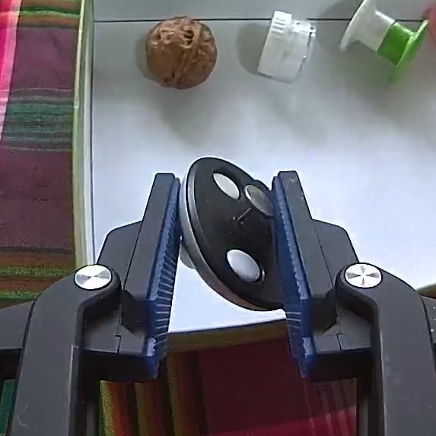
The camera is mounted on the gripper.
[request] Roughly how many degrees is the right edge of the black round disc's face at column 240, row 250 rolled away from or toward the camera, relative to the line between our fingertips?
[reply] 36° away.
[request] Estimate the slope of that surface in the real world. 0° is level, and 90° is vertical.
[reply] 29°.
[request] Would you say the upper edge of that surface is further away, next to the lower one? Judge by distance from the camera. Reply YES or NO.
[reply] YES
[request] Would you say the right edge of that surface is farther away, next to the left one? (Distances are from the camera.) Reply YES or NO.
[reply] YES
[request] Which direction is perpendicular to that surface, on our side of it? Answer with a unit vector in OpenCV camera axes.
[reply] x=0.59, y=-0.31, z=-0.75
